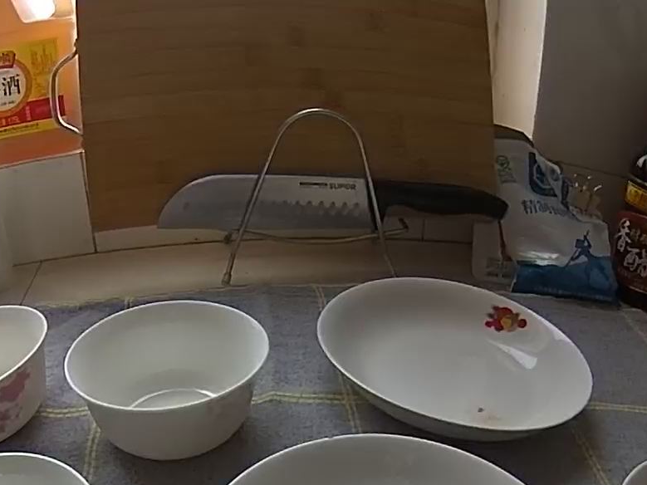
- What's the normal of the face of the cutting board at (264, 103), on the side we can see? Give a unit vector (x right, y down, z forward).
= x=0.23, y=0.05, z=-0.97
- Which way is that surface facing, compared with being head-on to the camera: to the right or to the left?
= right
